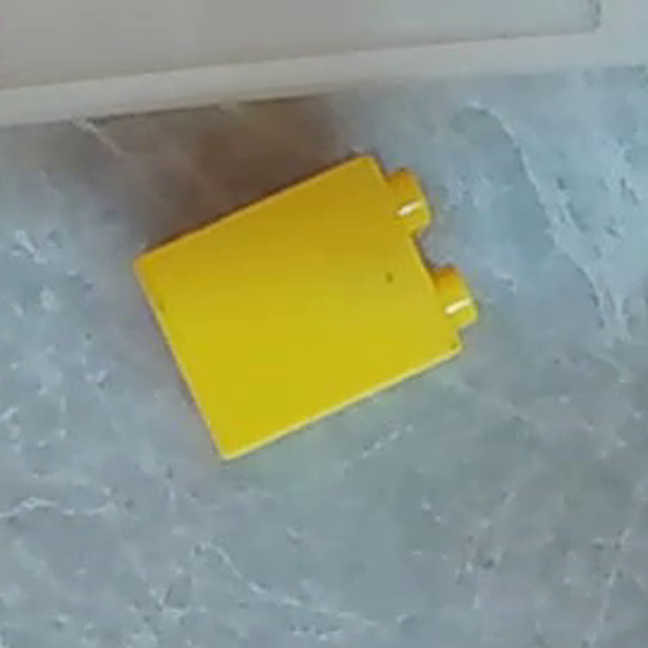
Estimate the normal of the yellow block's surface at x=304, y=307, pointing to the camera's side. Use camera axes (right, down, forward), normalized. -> (0.01, -0.03, -1.00)
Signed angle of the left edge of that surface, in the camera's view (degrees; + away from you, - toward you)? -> 0
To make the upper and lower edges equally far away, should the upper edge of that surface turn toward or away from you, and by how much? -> Turn it toward me by 2°
